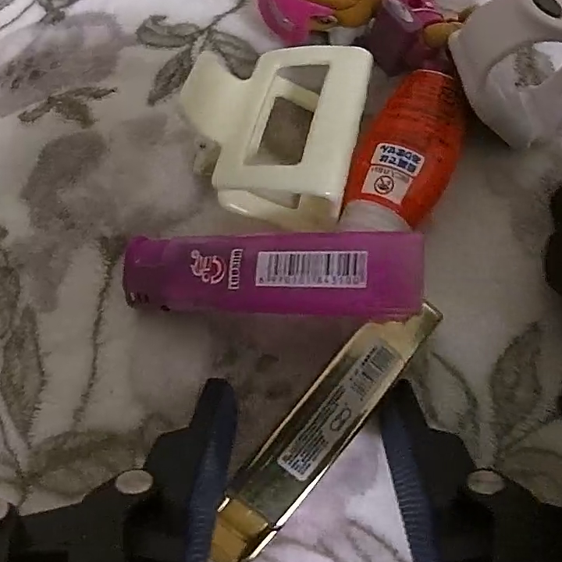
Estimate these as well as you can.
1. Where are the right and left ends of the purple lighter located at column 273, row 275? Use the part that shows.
column 423, row 276 and column 123, row 273
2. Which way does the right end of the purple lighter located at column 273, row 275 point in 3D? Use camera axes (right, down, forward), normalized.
[0.93, 0.02, -0.37]
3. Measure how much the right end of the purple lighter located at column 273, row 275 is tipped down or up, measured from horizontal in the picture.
1° down
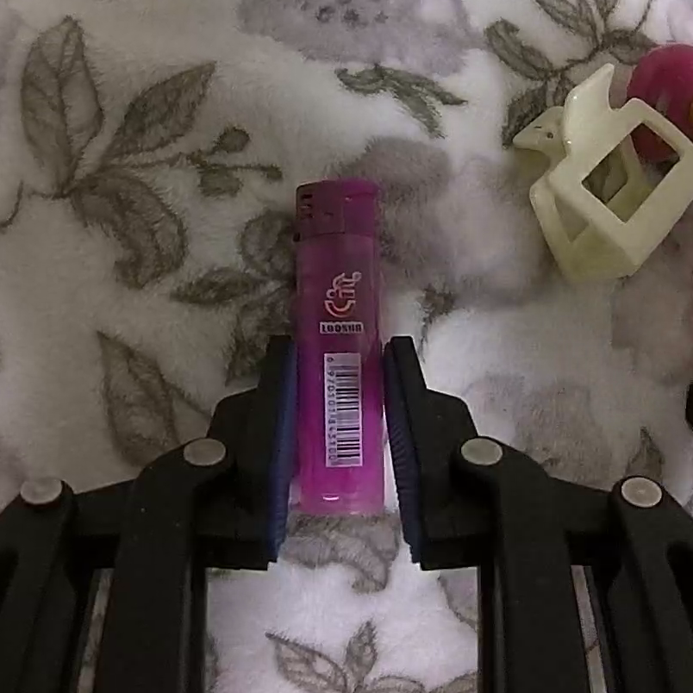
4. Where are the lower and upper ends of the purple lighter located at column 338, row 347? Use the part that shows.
column 339, row 514 and column 336, row 179
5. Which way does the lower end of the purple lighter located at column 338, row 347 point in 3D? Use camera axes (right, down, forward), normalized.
[0.01, 0.99, -0.11]
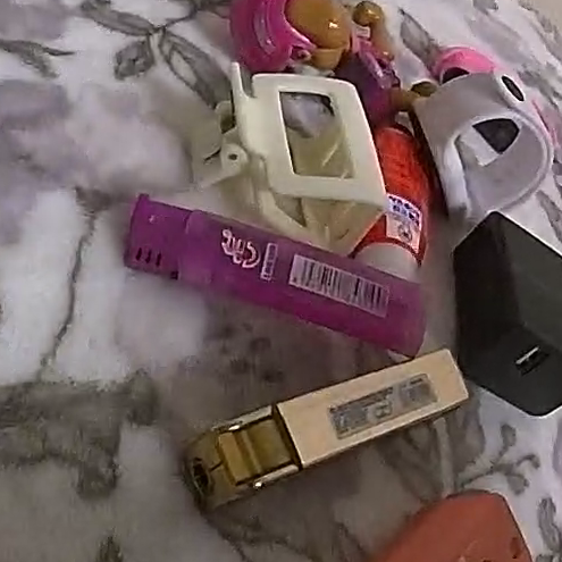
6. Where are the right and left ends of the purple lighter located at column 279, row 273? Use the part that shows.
column 425, row 328 and column 128, row 227
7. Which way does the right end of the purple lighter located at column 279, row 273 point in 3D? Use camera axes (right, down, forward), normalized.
[0.95, 0.30, 0.12]
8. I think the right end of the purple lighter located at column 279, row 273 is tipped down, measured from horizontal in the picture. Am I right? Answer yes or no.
yes
